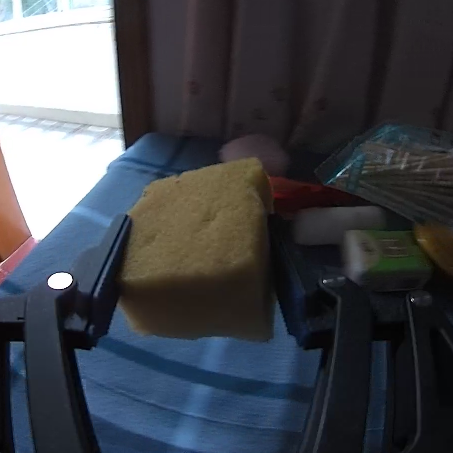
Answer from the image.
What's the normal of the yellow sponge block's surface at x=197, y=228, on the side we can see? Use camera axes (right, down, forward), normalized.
[-0.13, -0.69, -0.71]
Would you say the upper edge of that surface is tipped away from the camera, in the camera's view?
Yes
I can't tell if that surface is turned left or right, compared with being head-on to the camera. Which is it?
Left
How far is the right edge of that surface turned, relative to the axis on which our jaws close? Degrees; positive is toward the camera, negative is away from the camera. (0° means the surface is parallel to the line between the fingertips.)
11
